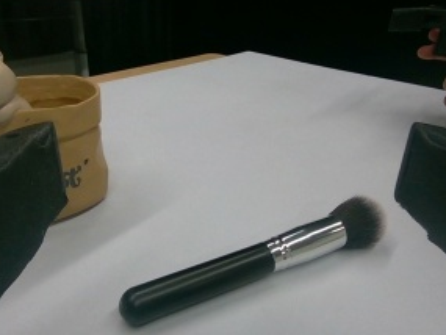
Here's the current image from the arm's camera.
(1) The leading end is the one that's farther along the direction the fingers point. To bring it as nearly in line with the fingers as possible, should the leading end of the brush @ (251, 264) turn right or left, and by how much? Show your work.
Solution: Ends: right (381, 214); left (120, 313)
Axis, left to right (right, down, forward): (0.88, -0.21, 0.42)
Fingers: (-0.04, -0.36, 0.93)
Result: turn it left by 65°
